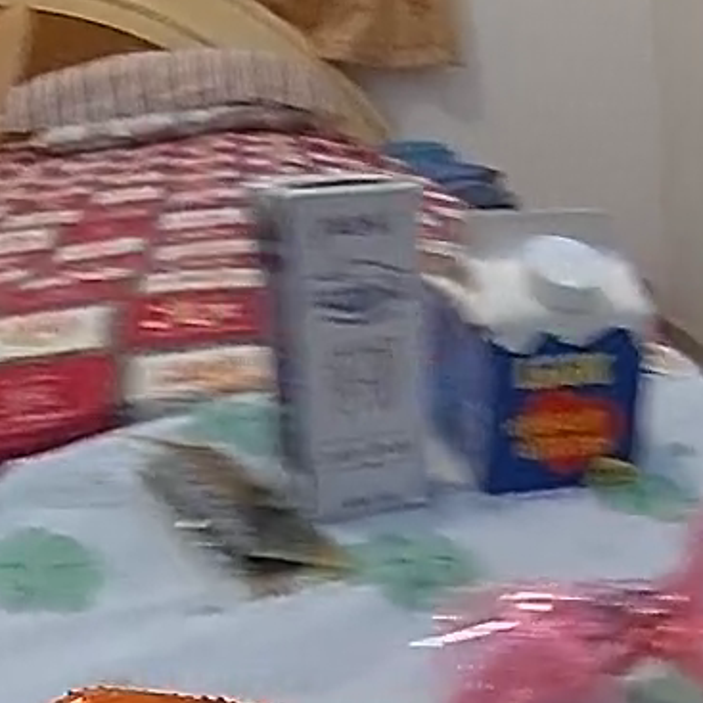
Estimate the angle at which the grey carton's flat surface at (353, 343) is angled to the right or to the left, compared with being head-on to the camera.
Right by 24°.

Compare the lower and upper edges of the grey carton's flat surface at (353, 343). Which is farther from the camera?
Lower.

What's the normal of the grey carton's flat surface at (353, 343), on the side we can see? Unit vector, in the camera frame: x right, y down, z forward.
x=0.40, y=0.21, z=-0.90

